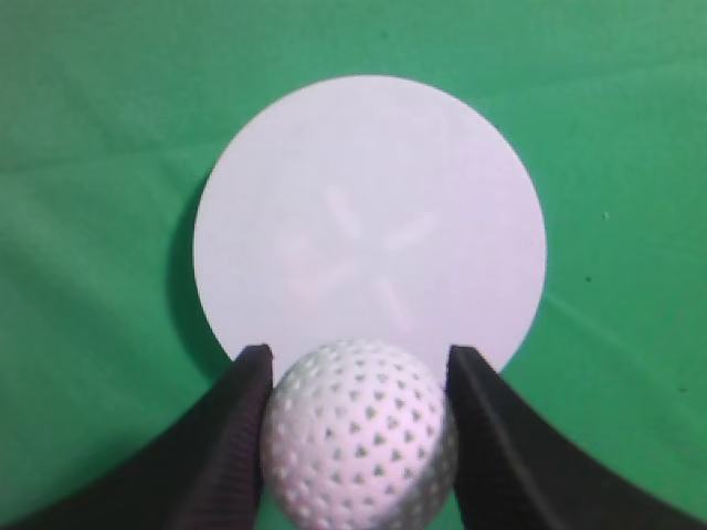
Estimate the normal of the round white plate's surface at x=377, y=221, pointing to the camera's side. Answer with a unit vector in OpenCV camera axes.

[-0.09, 0.13, -0.99]

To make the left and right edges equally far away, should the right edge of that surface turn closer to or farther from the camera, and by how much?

Turn it farther from the camera by 3 deg

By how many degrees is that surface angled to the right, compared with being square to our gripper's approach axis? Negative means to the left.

-5

